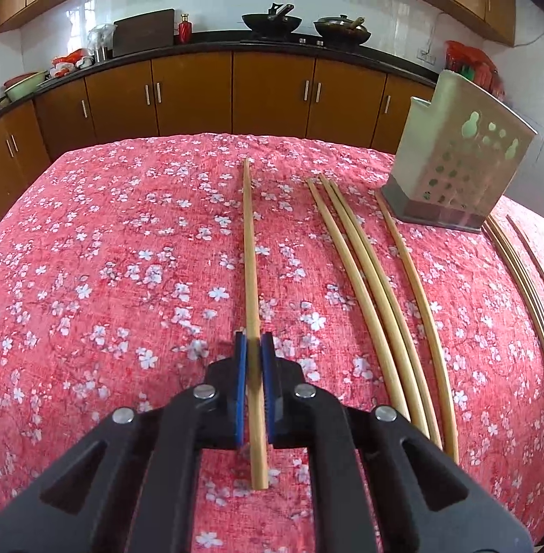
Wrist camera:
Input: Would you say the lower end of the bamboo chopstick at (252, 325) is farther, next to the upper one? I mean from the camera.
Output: Nope.
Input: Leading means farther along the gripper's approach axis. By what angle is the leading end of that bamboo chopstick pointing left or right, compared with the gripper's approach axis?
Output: 2° left.
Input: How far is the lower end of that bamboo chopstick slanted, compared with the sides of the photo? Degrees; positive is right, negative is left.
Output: 2
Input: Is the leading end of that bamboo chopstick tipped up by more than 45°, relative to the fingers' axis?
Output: Nope.
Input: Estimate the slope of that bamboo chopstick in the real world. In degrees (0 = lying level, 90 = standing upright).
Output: 0°.
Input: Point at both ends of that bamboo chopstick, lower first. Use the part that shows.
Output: (259, 489) and (246, 158)
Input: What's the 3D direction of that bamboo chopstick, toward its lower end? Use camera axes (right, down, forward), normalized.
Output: (0.08, 0.78, -0.62)
